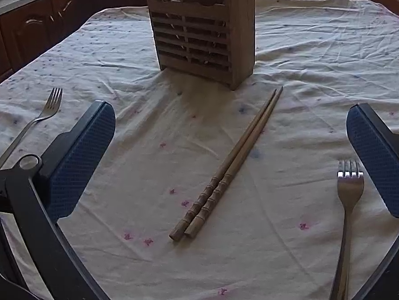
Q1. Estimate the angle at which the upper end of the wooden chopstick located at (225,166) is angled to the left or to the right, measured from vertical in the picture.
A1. 35 deg to the right

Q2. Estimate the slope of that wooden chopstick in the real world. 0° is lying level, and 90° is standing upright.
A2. 2 deg

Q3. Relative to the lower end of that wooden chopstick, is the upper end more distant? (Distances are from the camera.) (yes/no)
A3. yes

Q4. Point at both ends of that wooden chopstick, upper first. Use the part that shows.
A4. (275,89) and (171,238)

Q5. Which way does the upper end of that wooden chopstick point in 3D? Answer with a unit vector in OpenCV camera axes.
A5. (0.51, -0.62, 0.59)

